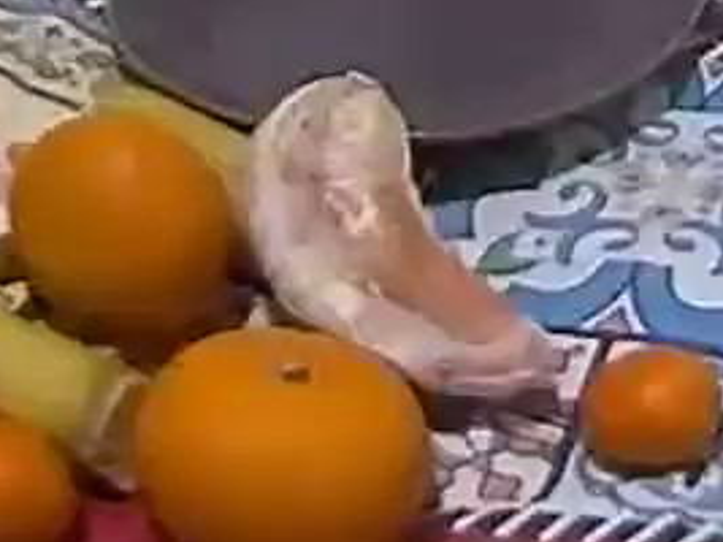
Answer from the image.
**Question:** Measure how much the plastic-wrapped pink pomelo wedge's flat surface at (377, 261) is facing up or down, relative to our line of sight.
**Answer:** Up by 25°.

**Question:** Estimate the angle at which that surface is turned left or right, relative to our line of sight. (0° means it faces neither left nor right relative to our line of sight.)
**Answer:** Right by 2°.

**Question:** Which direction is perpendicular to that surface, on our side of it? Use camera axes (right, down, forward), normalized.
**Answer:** (0.02, -0.42, -0.91)

